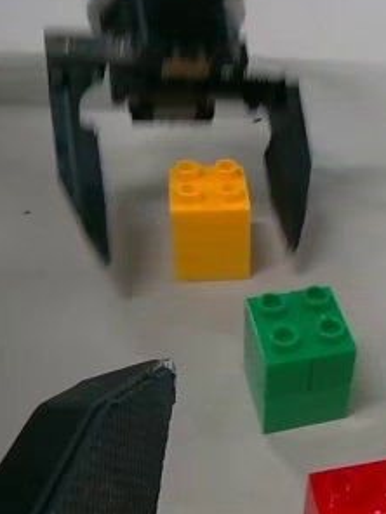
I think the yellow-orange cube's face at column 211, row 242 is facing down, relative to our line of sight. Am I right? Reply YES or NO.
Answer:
YES
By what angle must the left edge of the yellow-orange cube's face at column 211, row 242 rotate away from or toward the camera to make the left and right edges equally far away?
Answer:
turn it away from the camera by 5°
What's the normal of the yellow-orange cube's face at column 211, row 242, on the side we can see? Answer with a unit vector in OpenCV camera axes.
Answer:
(0.06, 0.61, -0.79)
